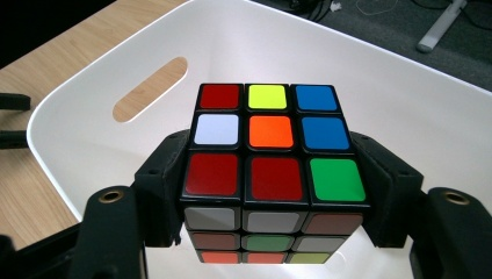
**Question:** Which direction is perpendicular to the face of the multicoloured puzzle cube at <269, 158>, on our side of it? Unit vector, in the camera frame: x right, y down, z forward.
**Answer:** (0.01, -0.60, -0.80)

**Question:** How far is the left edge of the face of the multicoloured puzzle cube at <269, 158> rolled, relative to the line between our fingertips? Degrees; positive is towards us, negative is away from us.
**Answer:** 0

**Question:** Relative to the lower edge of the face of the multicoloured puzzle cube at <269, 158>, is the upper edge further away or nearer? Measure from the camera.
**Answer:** further away

